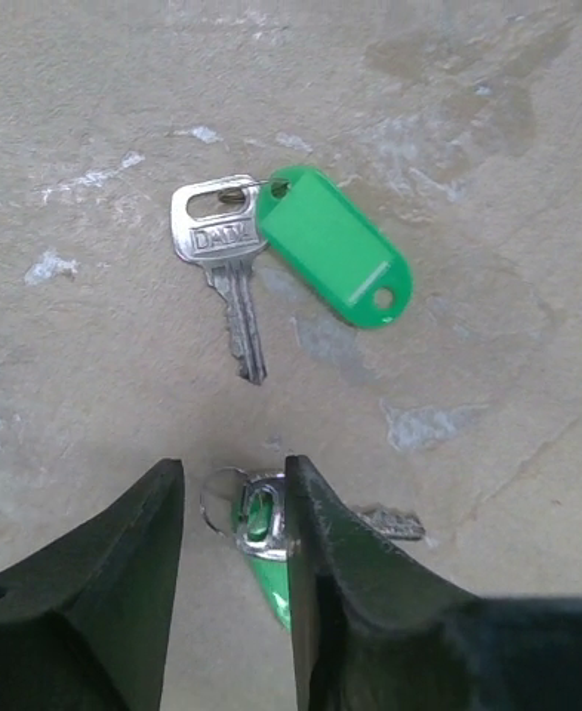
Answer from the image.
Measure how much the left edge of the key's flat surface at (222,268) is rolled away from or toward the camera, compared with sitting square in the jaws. toward the camera by 2°
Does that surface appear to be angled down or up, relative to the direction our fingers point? up
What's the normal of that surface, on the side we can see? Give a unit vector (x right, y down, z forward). (0.08, 0.19, -0.98)
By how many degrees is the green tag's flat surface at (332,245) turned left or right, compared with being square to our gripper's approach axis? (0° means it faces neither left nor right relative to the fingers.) right by 7°
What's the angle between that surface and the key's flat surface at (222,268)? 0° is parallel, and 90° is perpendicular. 4°
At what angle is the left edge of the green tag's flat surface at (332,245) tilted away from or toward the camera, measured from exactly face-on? toward the camera by 12°
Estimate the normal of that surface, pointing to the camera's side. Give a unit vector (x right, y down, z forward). (0.14, 0.17, -0.98)
